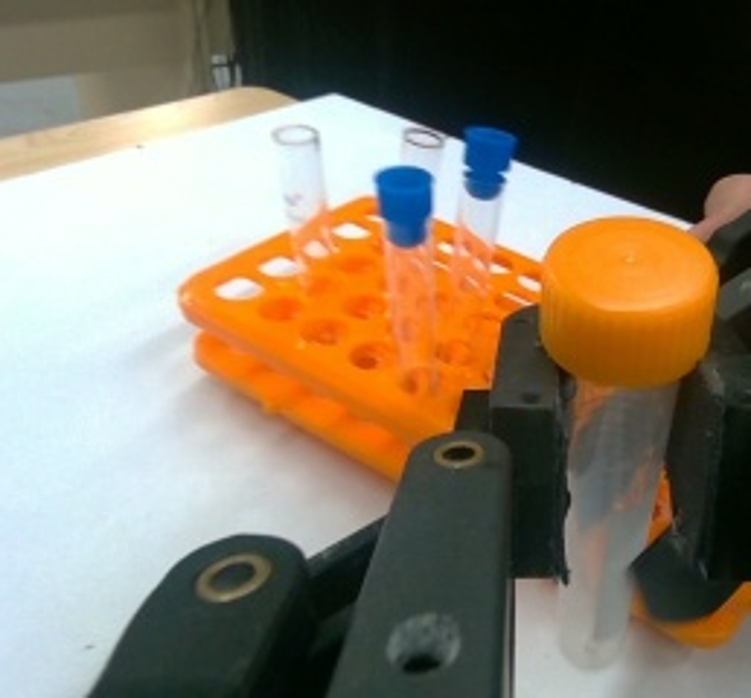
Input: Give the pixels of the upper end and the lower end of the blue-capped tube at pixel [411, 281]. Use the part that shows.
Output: [405, 167] and [417, 392]
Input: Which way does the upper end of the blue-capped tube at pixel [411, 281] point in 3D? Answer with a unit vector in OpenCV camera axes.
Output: x=-0.08, y=-0.74, z=-0.67
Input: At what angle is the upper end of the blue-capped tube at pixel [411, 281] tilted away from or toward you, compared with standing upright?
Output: toward by 3°
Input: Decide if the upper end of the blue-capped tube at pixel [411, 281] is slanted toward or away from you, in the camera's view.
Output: toward
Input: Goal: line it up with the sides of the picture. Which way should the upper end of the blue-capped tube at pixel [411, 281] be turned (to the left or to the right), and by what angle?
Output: turn it right by 3°
